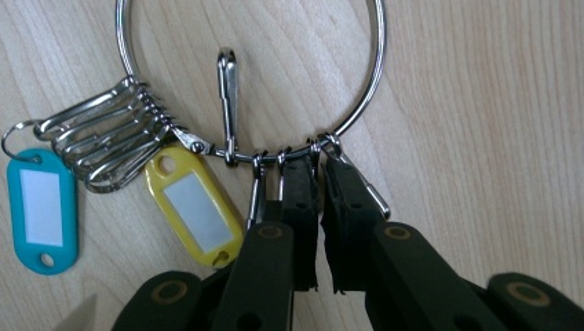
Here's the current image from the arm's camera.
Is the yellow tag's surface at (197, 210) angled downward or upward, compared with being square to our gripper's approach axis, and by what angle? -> Upward by 8 degrees
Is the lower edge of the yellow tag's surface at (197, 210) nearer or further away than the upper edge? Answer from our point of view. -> Further away
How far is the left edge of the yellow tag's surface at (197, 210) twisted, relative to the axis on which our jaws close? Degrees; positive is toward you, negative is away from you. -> 4
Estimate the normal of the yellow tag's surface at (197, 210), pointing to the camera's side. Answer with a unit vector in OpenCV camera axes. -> x=0.07, y=0.17, z=-0.98
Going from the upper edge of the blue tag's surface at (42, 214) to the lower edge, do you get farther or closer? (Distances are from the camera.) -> Farther
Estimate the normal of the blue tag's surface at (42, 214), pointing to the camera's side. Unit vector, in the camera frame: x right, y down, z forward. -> x=0.05, y=0.20, z=-0.98
